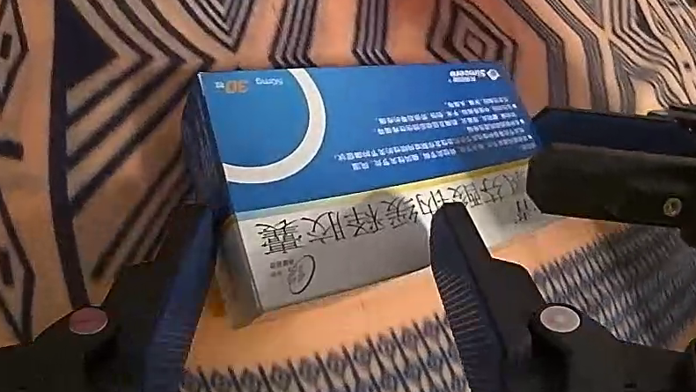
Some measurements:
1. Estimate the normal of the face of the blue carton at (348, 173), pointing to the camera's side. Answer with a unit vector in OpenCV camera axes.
x=0.38, y=-0.33, z=-0.86
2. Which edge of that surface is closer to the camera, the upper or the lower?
Lower.
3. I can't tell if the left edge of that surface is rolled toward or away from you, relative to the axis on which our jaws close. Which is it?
Toward.
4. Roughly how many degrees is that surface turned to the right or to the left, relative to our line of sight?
24 degrees right.
